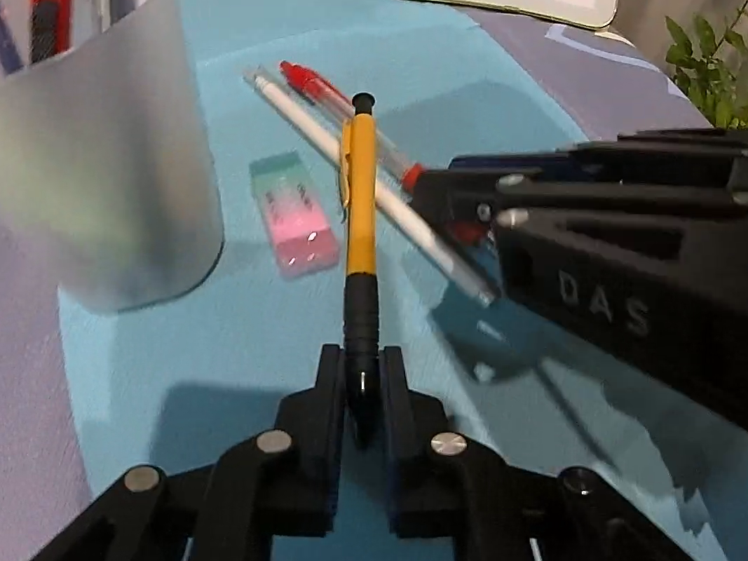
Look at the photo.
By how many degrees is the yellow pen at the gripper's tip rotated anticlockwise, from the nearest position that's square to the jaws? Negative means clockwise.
2
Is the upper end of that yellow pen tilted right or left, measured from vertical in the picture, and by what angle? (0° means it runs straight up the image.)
1 deg left
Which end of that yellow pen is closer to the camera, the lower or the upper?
The lower end
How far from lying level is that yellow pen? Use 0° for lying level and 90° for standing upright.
2 deg
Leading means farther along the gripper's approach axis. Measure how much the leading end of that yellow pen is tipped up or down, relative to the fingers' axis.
46 deg up
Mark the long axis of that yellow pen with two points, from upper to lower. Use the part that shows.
(358,93) and (364,445)
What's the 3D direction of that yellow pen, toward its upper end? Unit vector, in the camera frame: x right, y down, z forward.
x=-0.03, y=-0.91, z=0.42
